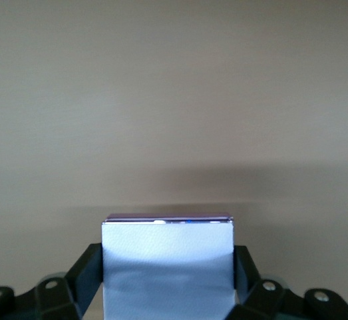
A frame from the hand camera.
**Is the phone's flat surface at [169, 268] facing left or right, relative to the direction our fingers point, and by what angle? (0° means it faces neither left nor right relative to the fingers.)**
left by 1 degree

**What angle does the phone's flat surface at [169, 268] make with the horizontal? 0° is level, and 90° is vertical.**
5 degrees

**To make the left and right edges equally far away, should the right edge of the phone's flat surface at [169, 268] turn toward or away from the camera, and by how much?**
turn it away from the camera by 5 degrees

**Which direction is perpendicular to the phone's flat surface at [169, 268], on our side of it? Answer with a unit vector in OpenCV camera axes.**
x=-0.06, y=-0.04, z=-1.00

